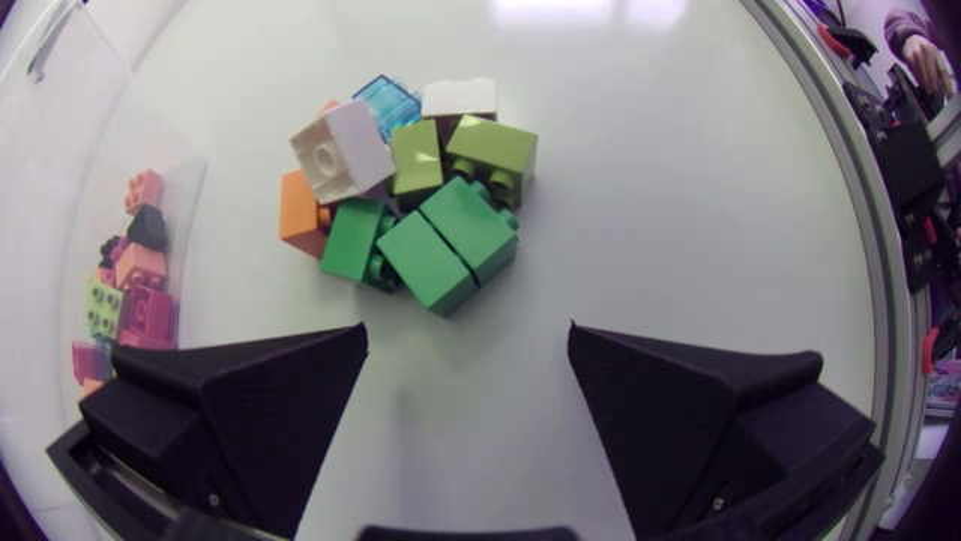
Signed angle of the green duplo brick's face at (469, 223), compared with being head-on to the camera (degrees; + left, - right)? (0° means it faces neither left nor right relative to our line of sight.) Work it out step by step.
Normal (right, down, forward): (-0.07, -0.22, -0.97)
Result: 6
